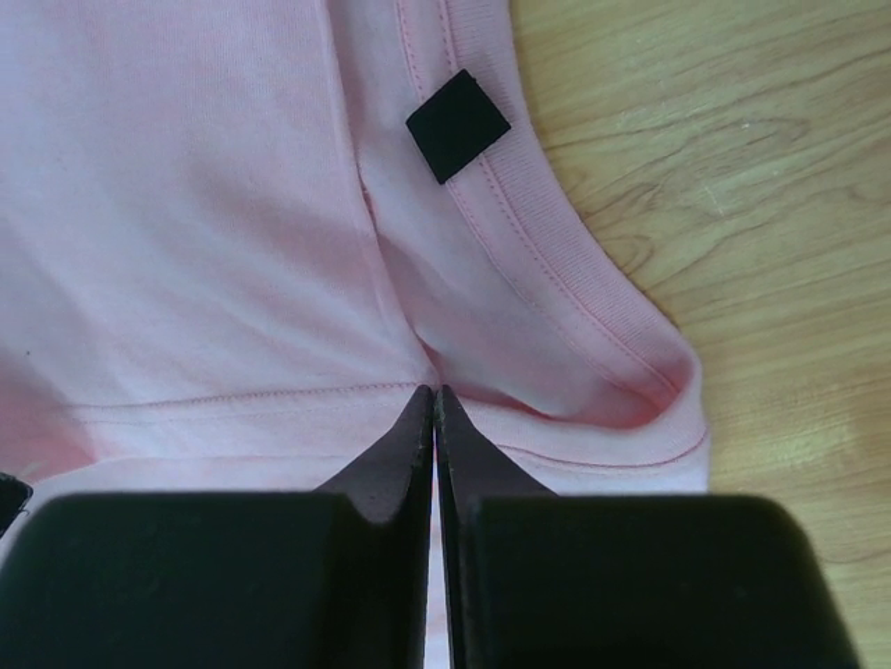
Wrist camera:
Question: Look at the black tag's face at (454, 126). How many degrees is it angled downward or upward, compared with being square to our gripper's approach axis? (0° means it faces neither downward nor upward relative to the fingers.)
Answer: Up by 19°.

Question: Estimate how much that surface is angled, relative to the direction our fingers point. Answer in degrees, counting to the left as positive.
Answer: 13

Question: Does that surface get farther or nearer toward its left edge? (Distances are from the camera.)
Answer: Farther.

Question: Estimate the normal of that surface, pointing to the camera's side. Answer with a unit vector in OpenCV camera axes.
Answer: x=-0.21, y=0.50, z=-0.84

